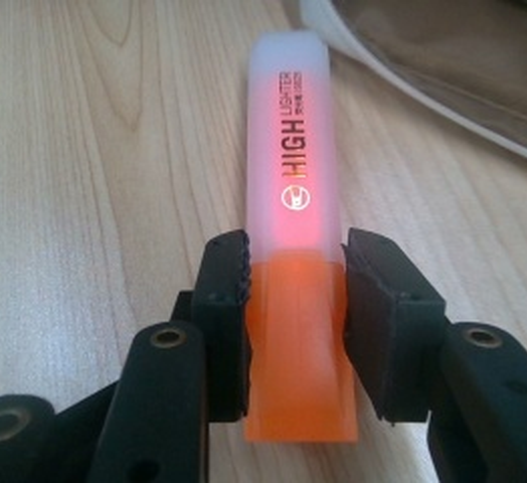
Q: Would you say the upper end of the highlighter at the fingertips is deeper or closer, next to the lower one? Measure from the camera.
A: Deeper
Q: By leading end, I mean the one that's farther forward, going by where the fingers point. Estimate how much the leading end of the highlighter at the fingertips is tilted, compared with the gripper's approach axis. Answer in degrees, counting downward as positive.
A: -44
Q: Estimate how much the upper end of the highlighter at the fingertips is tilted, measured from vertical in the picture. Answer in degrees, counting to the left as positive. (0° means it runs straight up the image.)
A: 2
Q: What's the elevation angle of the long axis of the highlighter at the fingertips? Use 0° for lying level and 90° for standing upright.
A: 5 deg
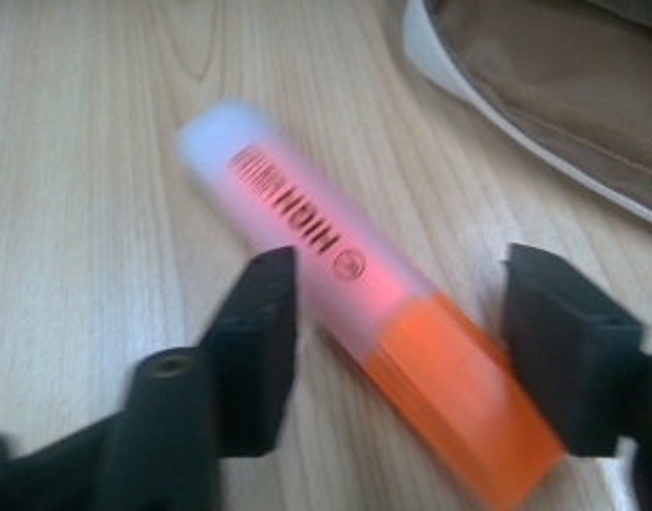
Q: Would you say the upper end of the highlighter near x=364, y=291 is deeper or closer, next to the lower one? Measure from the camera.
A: Deeper
